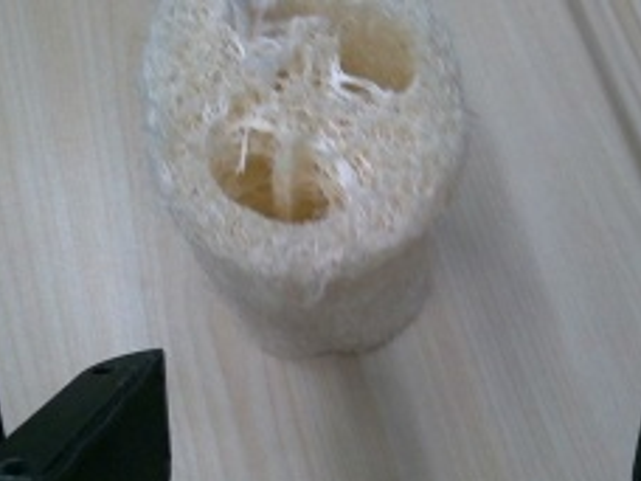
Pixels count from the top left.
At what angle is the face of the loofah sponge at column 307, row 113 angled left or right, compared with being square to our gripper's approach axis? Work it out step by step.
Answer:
Normal (right, down, forward): [0.03, -0.22, -0.97]
Fingers: [0.03, -0.14, 0.99]
Result: Right by 4°
